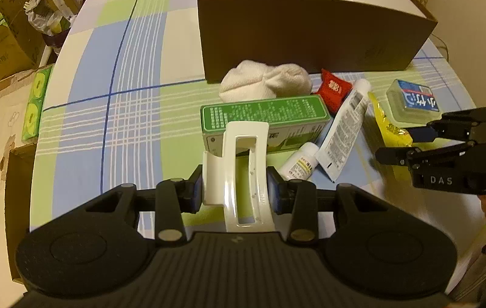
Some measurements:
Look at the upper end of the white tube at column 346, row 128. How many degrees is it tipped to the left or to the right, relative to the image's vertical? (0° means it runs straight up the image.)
23 deg right

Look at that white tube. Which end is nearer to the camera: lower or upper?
Lower

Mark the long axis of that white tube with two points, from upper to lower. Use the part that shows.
column 364, row 78 and column 323, row 177

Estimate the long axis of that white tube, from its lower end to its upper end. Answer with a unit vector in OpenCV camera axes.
[0.55, -0.79, 0.26]

